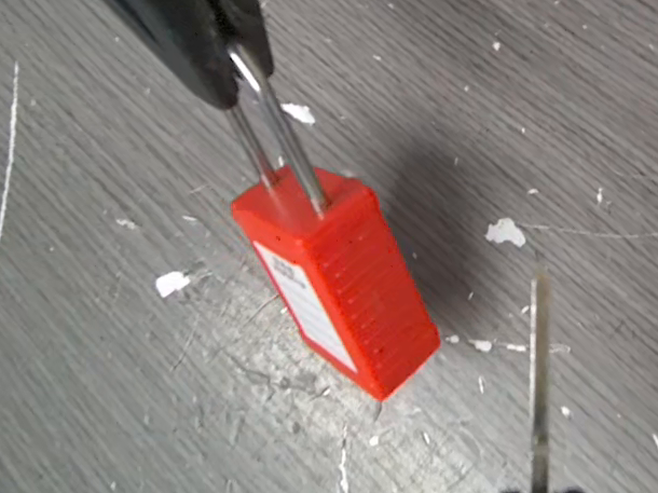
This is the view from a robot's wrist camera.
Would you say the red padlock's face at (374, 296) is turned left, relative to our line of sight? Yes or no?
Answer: No.
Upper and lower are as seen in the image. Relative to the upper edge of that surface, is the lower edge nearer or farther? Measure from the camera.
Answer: Farther.
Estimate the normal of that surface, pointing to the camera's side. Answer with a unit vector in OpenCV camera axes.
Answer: [0.44, 0.27, -0.86]
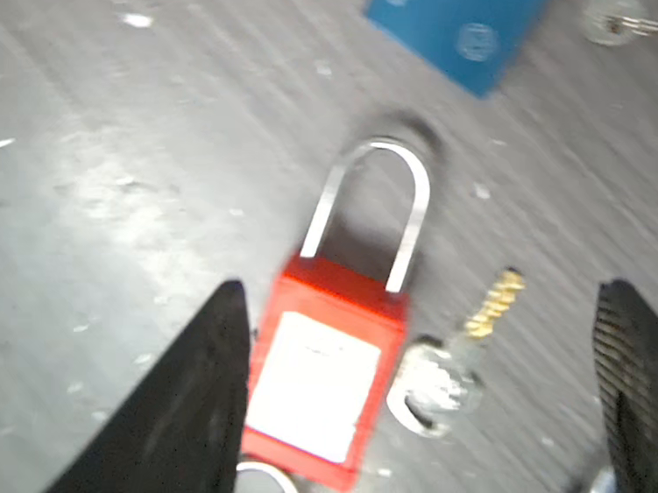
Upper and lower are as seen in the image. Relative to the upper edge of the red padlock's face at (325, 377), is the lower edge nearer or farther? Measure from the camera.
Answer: Farther.
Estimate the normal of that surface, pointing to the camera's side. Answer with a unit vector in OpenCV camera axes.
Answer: [-0.16, 0.32, -0.93]
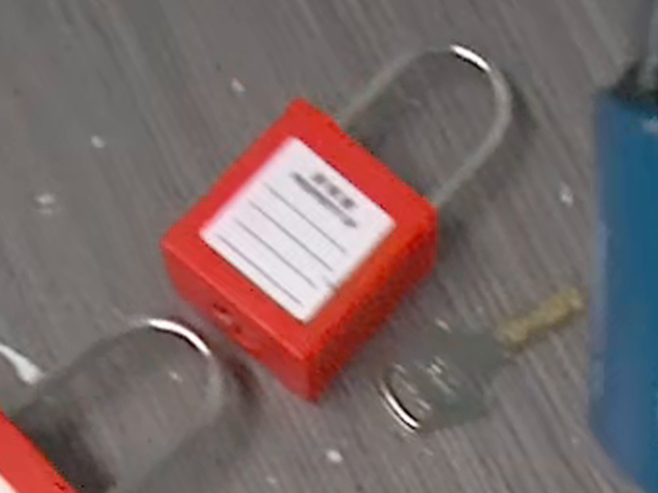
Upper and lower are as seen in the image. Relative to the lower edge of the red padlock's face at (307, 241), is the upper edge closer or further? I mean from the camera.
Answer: Further.
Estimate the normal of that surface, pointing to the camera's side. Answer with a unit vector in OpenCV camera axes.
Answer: [-0.04, -0.52, -0.85]
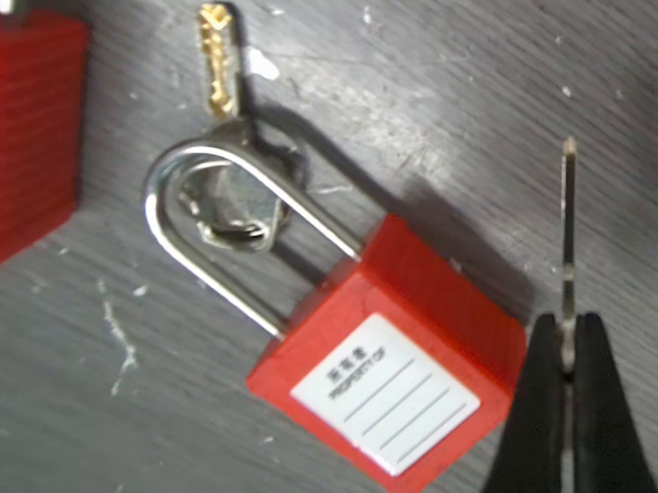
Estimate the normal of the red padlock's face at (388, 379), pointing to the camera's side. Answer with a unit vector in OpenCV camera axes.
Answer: [-0.35, 0.54, -0.77]
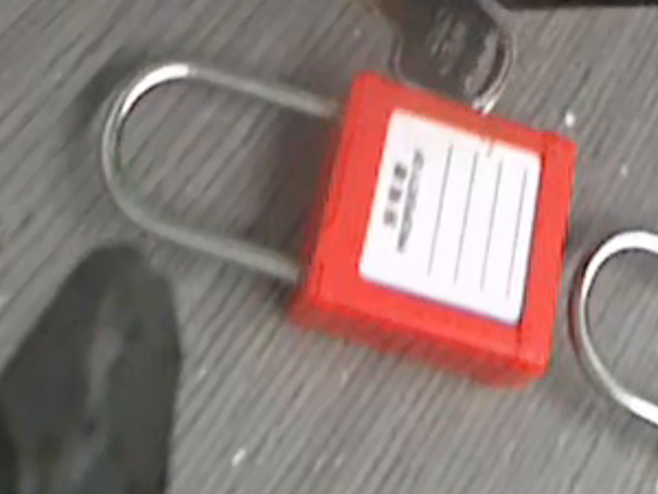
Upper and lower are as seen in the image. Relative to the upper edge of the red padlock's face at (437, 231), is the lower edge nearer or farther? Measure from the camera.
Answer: Nearer.
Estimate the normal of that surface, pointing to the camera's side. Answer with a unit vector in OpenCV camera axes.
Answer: [0.21, -0.18, -0.96]
